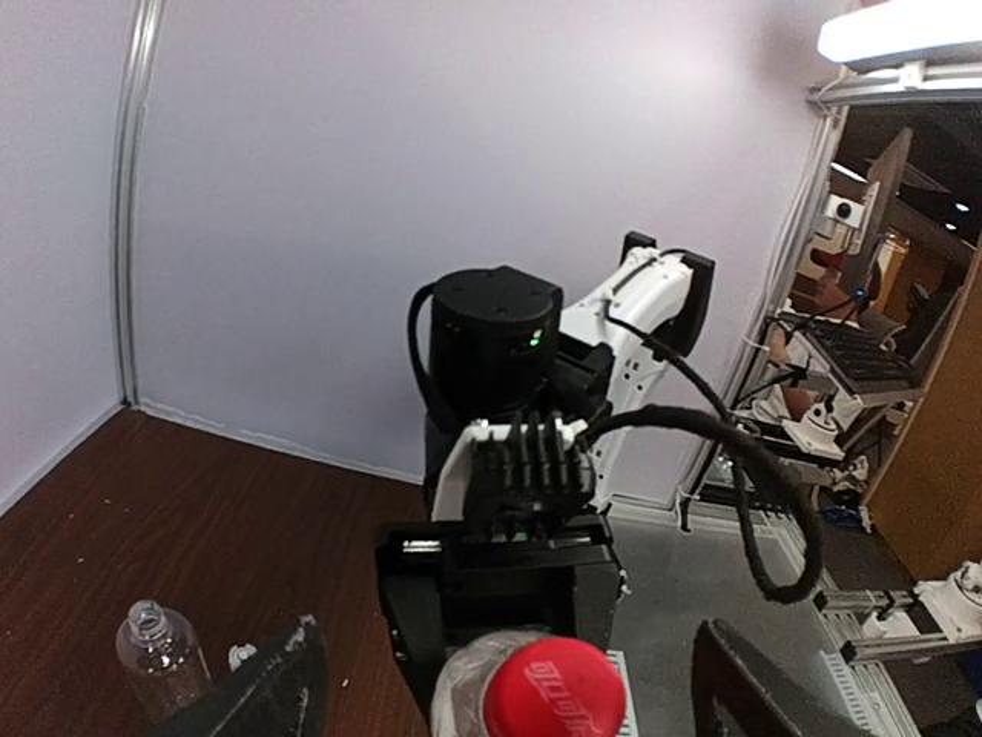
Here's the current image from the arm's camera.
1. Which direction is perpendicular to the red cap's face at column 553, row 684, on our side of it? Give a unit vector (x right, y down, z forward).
x=0.02, y=-0.67, z=-0.74
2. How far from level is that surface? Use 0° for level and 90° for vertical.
27 degrees.
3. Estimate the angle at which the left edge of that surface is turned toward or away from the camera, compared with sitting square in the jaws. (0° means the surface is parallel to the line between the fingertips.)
2 degrees toward.
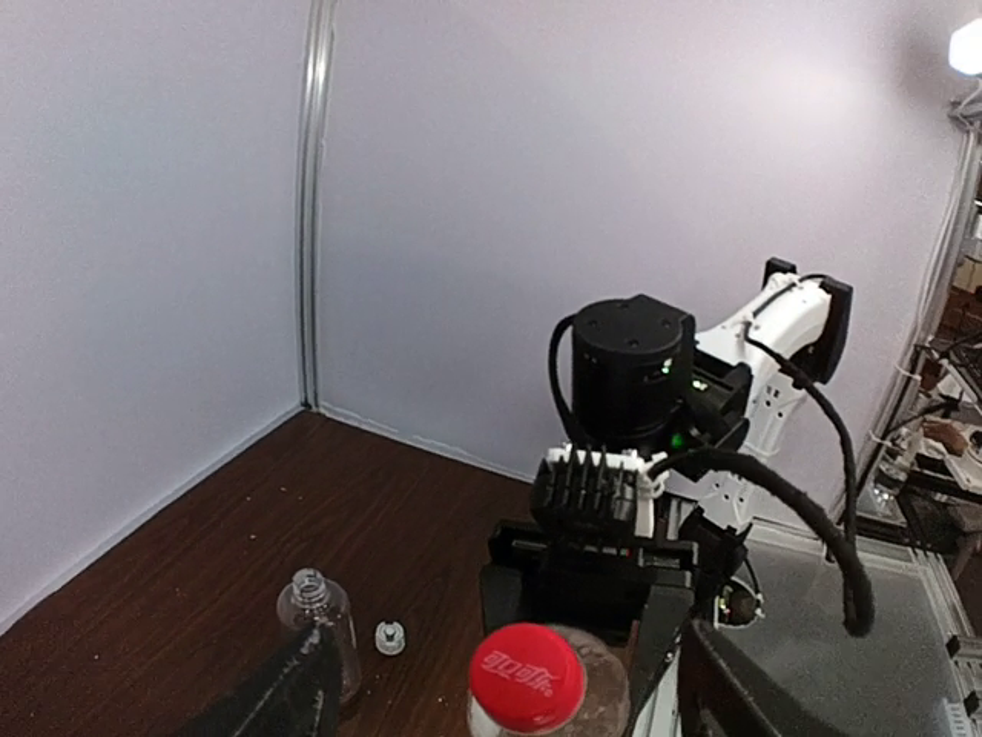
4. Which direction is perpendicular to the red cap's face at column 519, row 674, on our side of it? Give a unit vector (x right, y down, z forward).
x=-0.18, y=-0.67, z=-0.72
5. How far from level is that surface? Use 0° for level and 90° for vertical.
28 degrees.
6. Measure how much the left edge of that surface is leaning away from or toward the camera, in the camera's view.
8 degrees away.
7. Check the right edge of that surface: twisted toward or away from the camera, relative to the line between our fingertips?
Toward.
